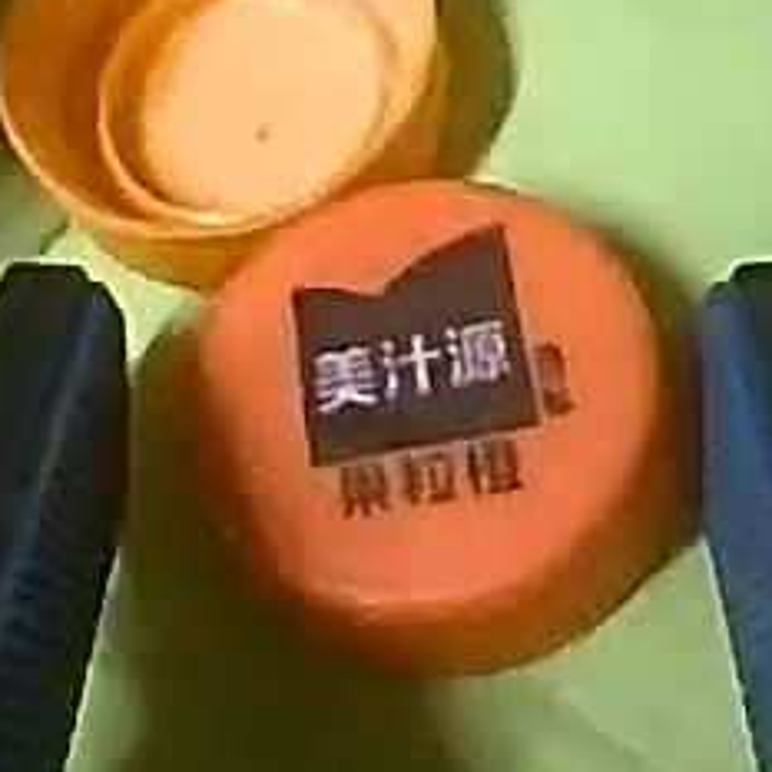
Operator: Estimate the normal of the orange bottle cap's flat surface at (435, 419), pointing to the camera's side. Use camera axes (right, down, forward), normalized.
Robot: (-0.16, -0.36, -0.92)
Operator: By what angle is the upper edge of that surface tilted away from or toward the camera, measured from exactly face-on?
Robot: 21° away
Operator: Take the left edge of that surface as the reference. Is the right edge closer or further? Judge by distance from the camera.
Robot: Closer
